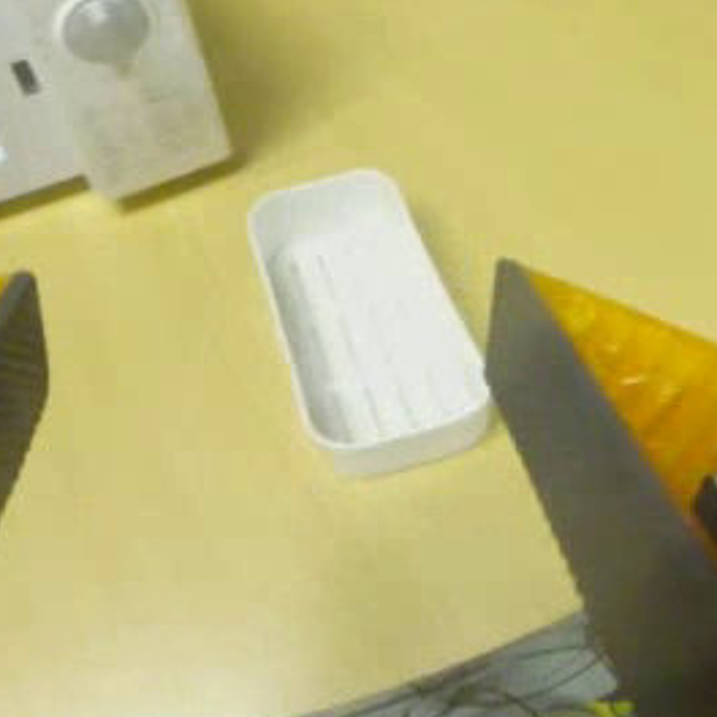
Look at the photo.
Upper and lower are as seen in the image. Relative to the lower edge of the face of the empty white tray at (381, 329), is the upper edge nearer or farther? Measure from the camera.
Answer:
farther
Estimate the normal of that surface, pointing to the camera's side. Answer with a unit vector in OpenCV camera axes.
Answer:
[-0.17, -0.41, -0.90]
